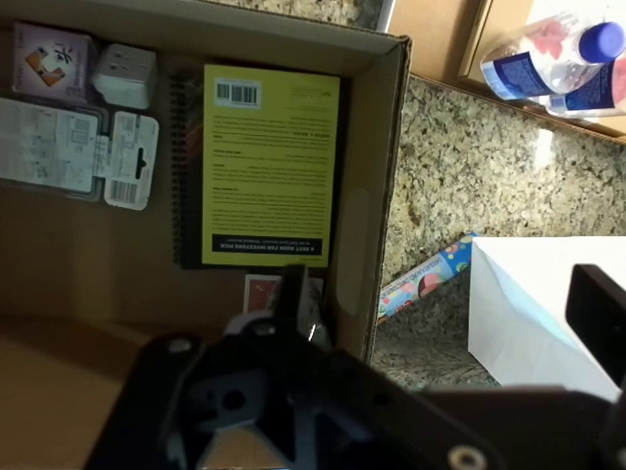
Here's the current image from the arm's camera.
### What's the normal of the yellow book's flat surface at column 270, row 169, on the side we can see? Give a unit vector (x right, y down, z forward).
(0.08, 0.24, -0.97)

